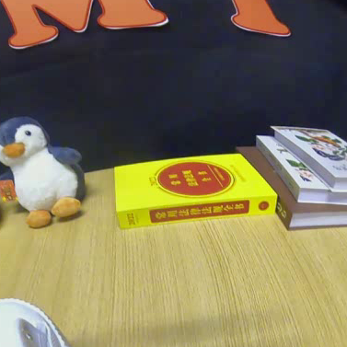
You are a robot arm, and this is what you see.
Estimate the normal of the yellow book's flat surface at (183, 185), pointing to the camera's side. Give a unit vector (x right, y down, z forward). x=-0.07, y=-0.88, z=-0.46
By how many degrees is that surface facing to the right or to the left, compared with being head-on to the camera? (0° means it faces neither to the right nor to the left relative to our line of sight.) to the left by 5 deg
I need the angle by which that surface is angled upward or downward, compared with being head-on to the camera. upward by 60 deg
